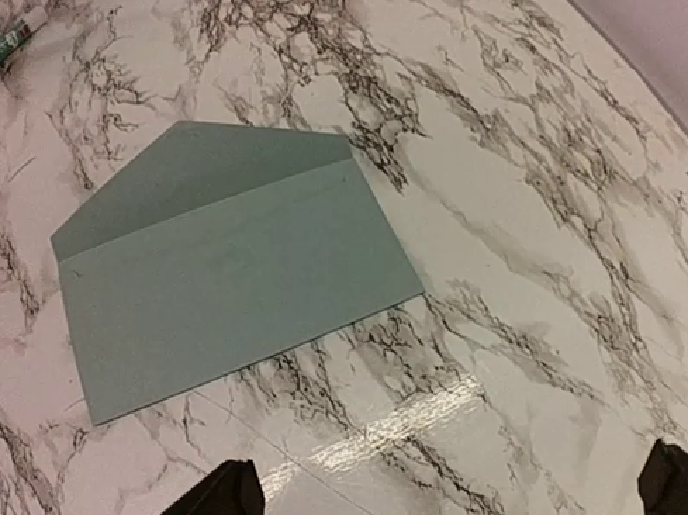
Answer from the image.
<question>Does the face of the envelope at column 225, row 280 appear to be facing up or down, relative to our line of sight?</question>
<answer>up</answer>
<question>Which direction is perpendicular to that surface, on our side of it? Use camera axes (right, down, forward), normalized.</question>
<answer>x=0.07, y=-0.43, z=-0.90</answer>
